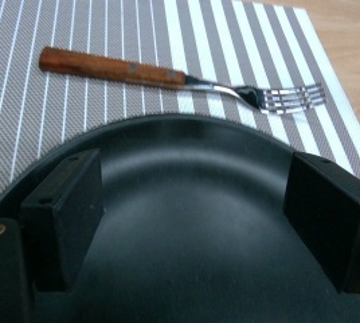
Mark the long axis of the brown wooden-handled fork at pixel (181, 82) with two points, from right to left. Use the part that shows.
(322, 109) and (39, 55)
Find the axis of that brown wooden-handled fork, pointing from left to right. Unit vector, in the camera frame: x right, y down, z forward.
(0.96, 0.13, 0.25)
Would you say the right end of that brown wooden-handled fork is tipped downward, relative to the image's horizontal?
yes
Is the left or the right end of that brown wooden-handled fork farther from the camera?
the right end
